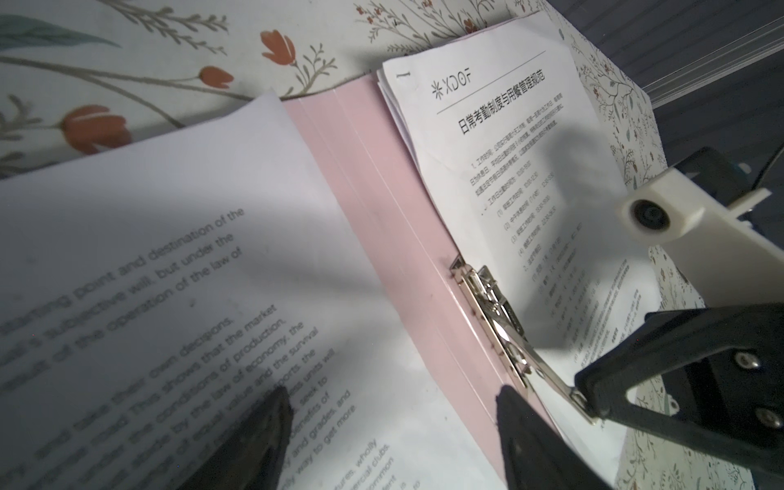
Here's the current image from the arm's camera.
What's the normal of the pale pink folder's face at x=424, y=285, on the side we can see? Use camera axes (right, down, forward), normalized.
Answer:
x=0.55, y=-0.18, z=-0.82
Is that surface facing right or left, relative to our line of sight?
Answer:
right
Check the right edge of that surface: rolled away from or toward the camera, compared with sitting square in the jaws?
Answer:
away
